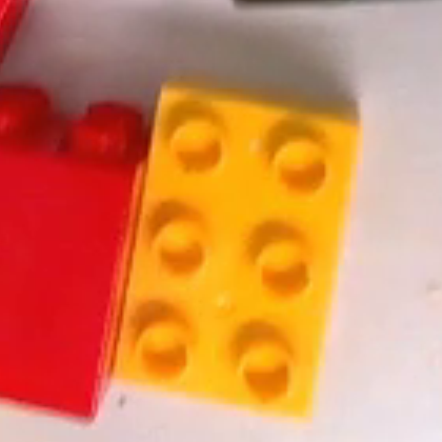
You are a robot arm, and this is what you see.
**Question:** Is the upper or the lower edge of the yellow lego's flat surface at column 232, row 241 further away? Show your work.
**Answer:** Normal (right, down, forward): x=-0.05, y=0.22, z=-0.97
Result: the lower edge

